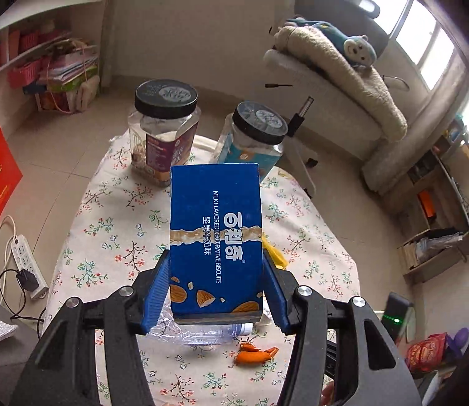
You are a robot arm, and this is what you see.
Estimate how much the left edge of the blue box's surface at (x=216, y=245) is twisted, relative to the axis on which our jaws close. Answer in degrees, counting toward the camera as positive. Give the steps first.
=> Normal (right, down, forward): (0.09, -0.20, -0.98)
Line between the fingertips: (0.99, 0.01, 0.11)
Result: -1
